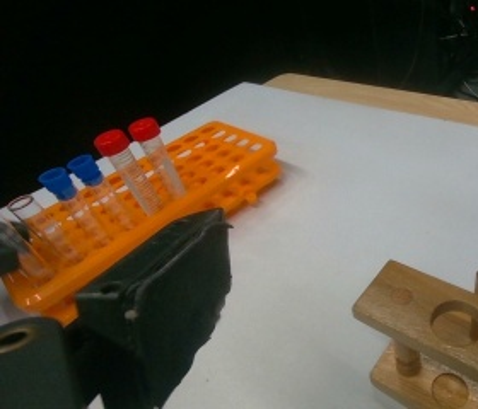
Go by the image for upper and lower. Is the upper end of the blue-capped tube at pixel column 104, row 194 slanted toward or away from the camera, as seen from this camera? toward the camera
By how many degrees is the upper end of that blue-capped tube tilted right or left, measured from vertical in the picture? 37° left
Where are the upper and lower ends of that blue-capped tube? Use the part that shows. column 76, row 157 and column 130, row 229
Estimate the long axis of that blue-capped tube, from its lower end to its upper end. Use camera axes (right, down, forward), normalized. (-0.18, -0.61, -0.77)
